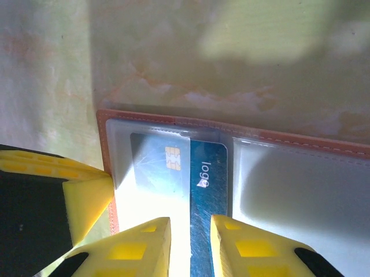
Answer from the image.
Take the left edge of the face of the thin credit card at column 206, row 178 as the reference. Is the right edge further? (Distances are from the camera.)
no
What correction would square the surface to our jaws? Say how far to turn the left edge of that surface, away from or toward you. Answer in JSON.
{"turn": "toward", "degrees": 21}
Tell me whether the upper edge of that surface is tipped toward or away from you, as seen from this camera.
toward
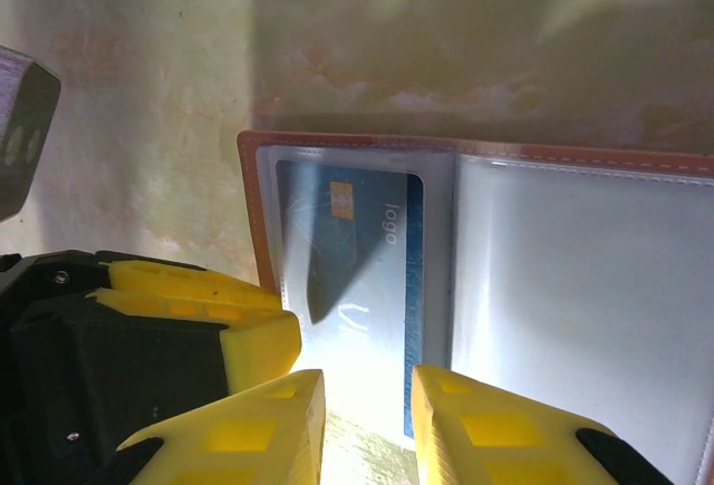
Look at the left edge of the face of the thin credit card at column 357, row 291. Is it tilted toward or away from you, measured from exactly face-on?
away
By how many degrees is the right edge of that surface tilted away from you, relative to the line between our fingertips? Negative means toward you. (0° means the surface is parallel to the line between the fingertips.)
-36
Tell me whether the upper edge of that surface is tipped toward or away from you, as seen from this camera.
toward
